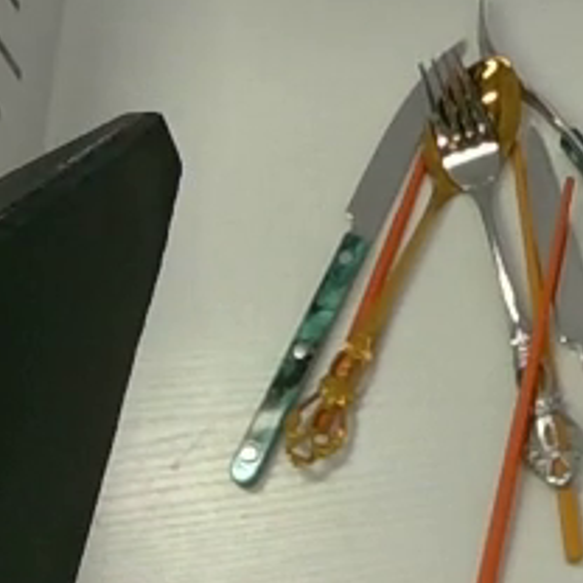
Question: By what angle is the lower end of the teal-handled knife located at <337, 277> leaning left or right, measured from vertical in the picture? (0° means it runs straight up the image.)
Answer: Left by 25 degrees.

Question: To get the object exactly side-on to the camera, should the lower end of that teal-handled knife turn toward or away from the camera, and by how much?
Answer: Turn it away from the camera by 21 degrees.

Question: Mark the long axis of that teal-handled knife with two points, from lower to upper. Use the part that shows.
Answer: <240, 486> and <424, 88>

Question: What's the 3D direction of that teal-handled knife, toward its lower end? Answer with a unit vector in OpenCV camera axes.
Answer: (-0.41, 0.86, -0.32)

